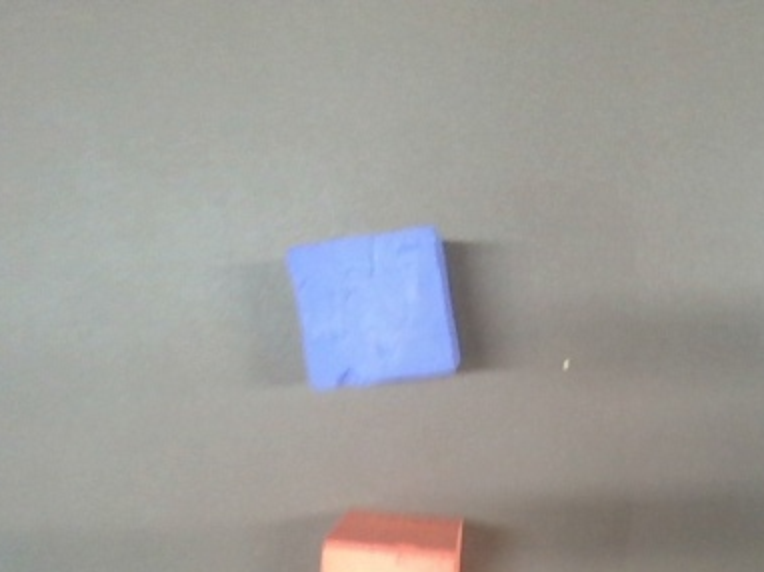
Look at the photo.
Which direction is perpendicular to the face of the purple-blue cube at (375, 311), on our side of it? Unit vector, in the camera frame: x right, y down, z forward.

x=-0.13, y=-0.06, z=-0.99

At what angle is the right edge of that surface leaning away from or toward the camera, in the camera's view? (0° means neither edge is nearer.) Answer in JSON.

{"direction": "toward", "degrees": 8}

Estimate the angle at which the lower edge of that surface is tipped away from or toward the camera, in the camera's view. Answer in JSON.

{"direction": "toward", "degrees": 2}

